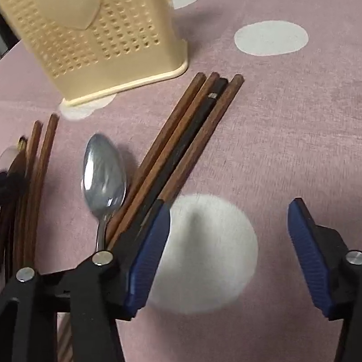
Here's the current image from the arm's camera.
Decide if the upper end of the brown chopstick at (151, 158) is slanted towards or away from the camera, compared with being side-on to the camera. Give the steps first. Ends: upper (203, 73); lower (104, 244)
Axis, lower to upper (right, down, forward): x=0.42, y=-0.83, z=0.36
Result: Away
